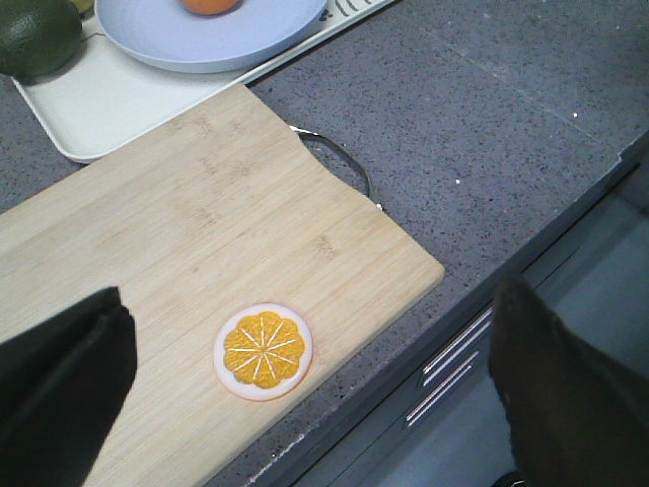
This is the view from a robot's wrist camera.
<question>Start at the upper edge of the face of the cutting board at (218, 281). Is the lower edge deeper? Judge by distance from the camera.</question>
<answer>No.</answer>
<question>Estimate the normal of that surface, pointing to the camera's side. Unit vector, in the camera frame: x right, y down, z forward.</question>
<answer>(-0.06, -0.52, -0.85)</answer>
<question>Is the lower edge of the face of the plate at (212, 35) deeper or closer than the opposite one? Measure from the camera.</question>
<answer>Closer.</answer>
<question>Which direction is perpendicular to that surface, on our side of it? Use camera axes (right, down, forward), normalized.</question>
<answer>(-0.06, -0.51, -0.86)</answer>
